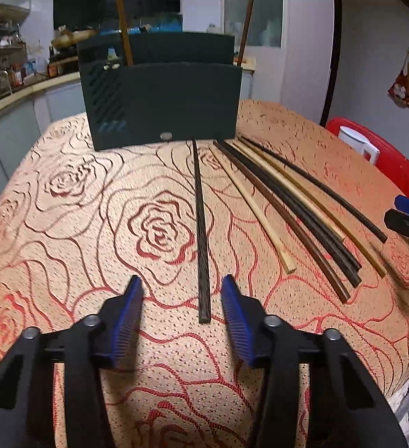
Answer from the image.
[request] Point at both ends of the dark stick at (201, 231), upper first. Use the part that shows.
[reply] (194, 139) and (205, 323)
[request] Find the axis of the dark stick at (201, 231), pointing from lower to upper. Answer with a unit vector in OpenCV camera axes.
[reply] x=-0.06, y=-0.71, z=0.71
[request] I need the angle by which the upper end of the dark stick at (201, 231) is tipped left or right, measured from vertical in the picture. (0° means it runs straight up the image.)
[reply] 3° left
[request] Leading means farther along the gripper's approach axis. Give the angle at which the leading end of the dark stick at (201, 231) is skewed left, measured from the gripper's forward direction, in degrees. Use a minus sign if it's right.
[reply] -2
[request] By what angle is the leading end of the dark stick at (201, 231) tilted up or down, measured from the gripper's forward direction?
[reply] 31° up
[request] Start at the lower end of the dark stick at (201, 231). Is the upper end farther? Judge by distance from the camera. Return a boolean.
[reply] True
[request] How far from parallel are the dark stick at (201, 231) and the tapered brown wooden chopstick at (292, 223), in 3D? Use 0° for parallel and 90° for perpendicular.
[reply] 19°
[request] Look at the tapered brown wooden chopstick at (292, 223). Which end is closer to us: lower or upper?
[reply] Lower
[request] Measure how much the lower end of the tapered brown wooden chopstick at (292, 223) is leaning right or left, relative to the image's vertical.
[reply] 39° right
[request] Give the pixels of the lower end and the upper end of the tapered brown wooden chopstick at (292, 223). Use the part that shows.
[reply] (347, 301) and (227, 153)
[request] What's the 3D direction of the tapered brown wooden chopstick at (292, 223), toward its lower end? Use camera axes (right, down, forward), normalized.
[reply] x=0.37, y=0.68, z=-0.63
